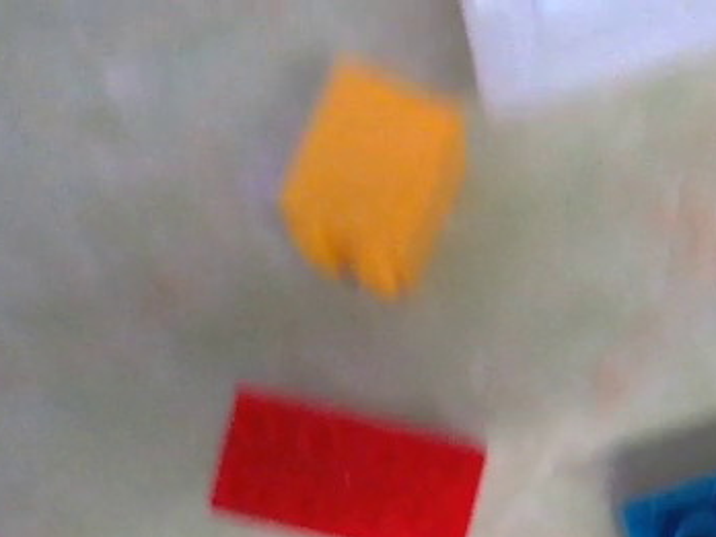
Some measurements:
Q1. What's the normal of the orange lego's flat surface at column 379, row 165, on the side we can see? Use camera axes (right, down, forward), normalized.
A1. x=-0.17, y=-0.26, z=-0.95

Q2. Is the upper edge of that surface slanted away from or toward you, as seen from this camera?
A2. away from me

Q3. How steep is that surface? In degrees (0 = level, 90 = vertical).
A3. 1 degree

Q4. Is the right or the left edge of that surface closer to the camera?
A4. the right edge

